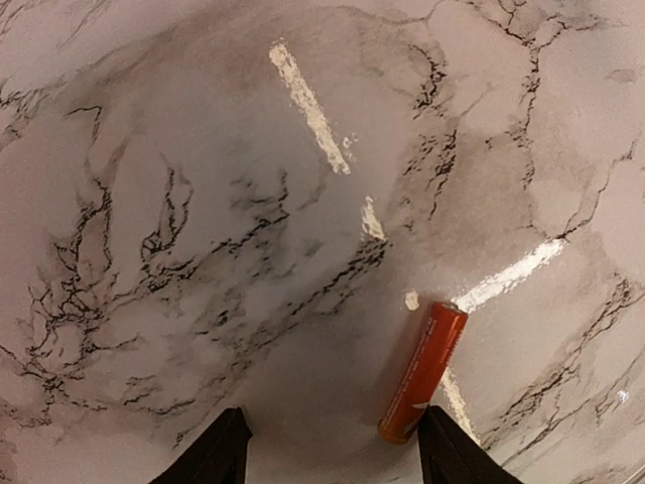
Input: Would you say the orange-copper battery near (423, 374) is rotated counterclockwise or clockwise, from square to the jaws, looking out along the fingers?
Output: CW.
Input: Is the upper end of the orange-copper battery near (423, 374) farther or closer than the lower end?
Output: Closer.
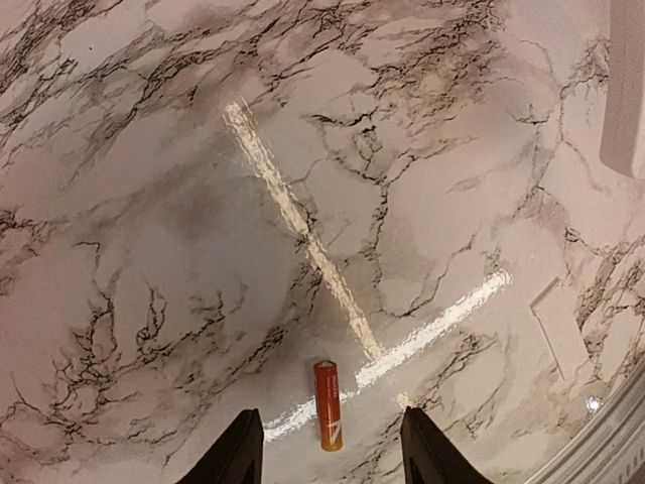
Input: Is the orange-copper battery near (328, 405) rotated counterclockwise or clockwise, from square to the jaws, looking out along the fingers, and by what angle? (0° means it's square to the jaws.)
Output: 4° CCW.
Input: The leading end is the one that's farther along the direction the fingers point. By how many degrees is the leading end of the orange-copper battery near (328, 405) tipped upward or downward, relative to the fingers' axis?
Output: 67° up.
